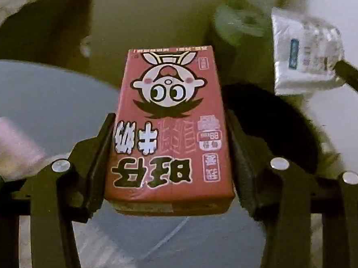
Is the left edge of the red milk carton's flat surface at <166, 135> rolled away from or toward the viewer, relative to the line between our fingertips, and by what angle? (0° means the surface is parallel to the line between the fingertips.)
6 deg away from the viewer.

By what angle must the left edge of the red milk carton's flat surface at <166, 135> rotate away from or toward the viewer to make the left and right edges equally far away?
Turn it 7 deg toward the viewer.

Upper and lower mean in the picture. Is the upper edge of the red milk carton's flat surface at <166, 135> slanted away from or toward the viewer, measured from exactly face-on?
Away from the viewer.

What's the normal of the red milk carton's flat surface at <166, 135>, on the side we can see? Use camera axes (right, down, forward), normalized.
(-0.07, -0.49, -0.87)

